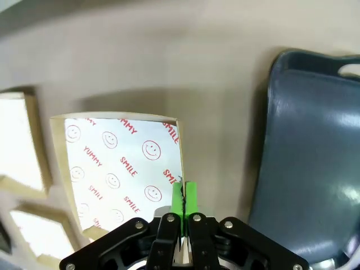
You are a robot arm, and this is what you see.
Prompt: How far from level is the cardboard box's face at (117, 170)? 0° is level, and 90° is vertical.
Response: 11 degrees

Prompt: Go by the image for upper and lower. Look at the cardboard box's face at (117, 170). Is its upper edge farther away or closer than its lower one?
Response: closer

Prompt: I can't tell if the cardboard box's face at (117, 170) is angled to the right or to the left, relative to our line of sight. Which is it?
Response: left

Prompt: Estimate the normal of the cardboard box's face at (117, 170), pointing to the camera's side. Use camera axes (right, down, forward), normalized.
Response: [-0.23, 0.27, -0.94]

